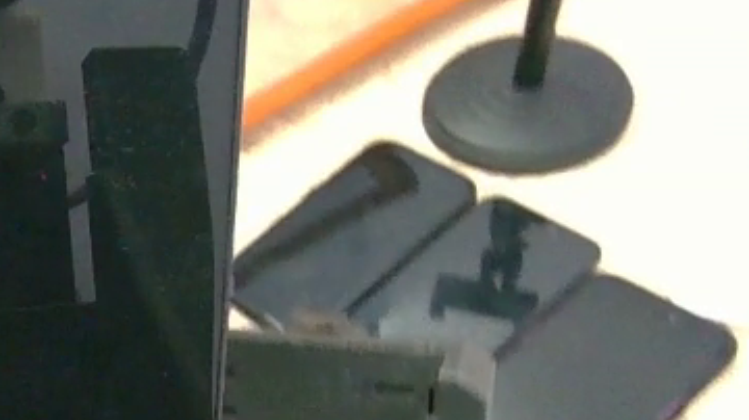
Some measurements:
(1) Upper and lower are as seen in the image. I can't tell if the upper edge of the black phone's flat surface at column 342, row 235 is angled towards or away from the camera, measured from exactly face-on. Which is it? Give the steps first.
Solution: Normal (right, down, forward): x=0.01, y=-0.66, z=-0.75
Result: Away
